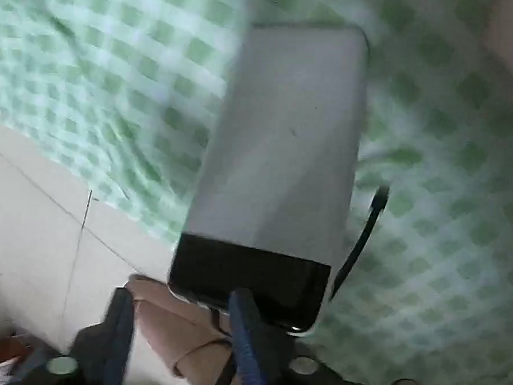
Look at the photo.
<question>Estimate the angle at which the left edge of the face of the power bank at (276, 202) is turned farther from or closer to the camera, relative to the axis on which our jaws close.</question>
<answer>24° farther from the camera.</answer>
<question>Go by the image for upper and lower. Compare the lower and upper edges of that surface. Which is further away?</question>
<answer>The upper edge.</answer>
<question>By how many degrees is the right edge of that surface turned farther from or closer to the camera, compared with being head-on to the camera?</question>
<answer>8° closer to the camera.</answer>
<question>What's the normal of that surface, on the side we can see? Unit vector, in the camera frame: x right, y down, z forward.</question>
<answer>(-0.19, -0.19, -0.96)</answer>
